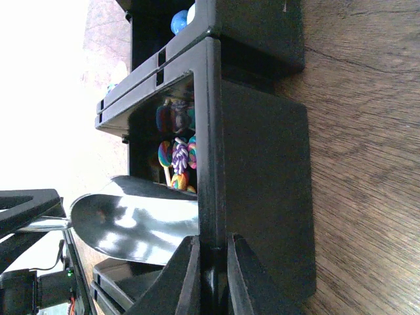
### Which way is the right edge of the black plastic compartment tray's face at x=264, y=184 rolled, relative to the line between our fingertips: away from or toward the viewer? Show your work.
Normal (right, down, forward): [0.66, -0.06, -0.75]
Line between the fingertips: [1.00, 0.00, -0.01]
Result: Away from the viewer

